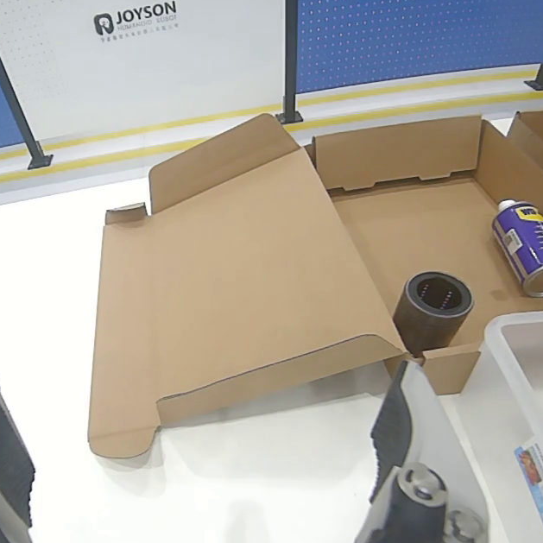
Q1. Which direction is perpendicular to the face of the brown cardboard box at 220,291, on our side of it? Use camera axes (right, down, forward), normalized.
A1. (-0.24, -0.67, -0.70)

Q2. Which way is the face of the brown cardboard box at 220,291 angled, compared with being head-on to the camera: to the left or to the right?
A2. To the left

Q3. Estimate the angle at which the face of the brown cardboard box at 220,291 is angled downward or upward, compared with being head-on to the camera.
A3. Upward by 42 deg

